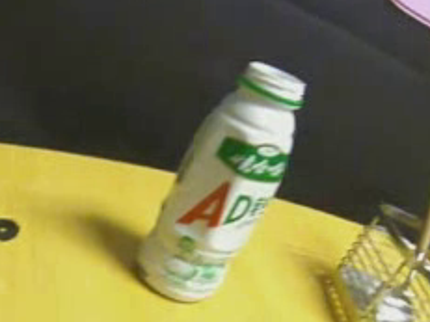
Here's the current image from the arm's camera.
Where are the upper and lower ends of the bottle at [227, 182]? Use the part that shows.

[279, 69] and [166, 295]

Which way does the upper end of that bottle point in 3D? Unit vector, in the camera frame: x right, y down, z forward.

x=0.40, y=-0.88, z=-0.26

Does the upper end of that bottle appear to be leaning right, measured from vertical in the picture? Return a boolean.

true

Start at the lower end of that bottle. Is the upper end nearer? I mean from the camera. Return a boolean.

true

